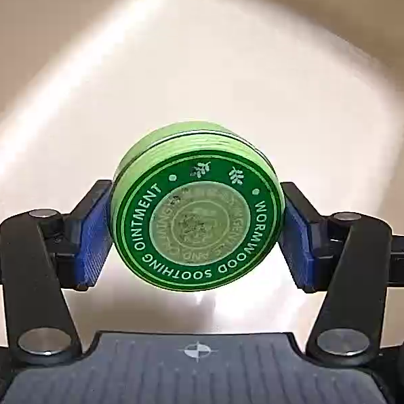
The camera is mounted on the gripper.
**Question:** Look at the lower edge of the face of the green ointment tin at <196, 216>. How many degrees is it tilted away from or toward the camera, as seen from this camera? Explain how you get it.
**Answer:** Normal (right, down, forward): (0.14, 0.55, -0.82)
Result: 35° away from the camera

